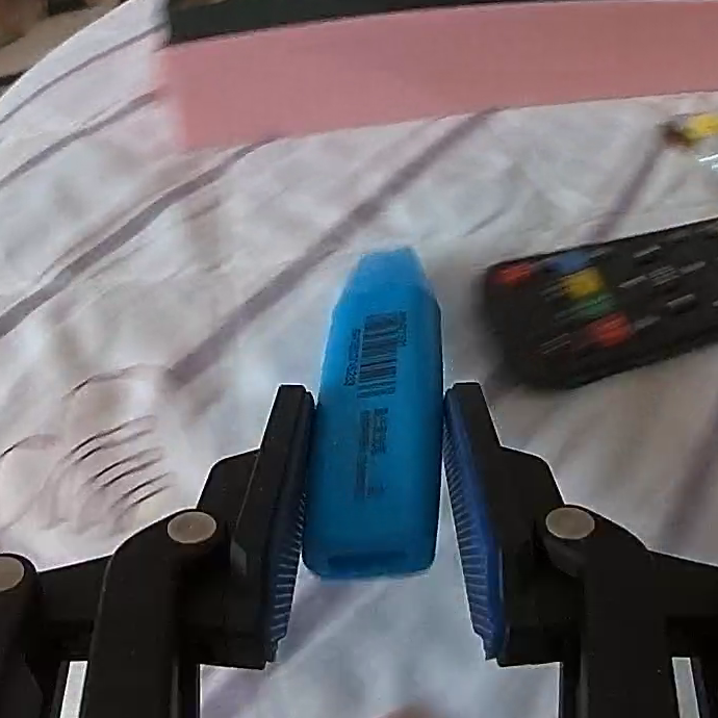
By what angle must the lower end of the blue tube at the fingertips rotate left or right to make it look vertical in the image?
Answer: turn it 3° right
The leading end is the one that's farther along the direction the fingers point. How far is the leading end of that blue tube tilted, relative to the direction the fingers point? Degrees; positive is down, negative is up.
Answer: -21
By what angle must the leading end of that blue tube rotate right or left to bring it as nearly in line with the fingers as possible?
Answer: turn it 4° left
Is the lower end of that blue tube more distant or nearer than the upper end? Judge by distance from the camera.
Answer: nearer
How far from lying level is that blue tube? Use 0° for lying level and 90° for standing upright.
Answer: 7°
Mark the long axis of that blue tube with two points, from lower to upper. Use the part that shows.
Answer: (368,580) and (388,247)
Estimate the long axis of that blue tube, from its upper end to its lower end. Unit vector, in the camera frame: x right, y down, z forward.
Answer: (-0.07, 0.73, -0.68)
